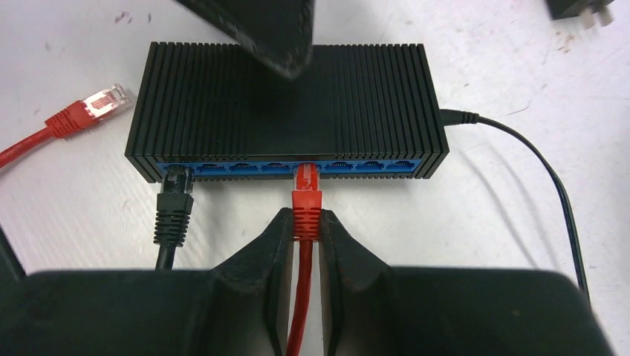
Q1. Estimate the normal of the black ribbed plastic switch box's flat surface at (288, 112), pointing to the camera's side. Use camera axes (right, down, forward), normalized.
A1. [0.05, -0.36, -0.93]

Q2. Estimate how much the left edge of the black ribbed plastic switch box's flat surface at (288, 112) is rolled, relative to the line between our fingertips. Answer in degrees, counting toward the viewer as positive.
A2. 2

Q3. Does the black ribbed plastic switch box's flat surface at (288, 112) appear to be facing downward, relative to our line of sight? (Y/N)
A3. N

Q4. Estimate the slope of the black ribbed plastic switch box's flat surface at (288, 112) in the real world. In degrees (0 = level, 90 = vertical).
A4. 12°.

